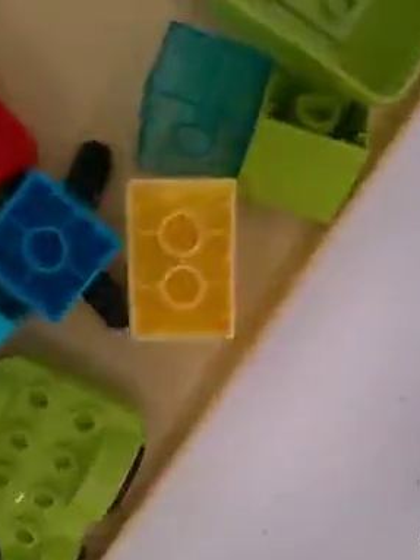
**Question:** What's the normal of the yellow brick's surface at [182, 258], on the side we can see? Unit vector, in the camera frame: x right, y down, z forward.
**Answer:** x=-0.01, y=0.11, z=-0.99

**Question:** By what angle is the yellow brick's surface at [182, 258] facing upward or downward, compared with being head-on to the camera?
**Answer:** 4° downward

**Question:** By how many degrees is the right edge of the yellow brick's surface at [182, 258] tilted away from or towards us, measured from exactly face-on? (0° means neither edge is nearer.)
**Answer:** 3° towards us

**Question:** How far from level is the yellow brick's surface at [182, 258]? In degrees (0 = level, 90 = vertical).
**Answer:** 2°

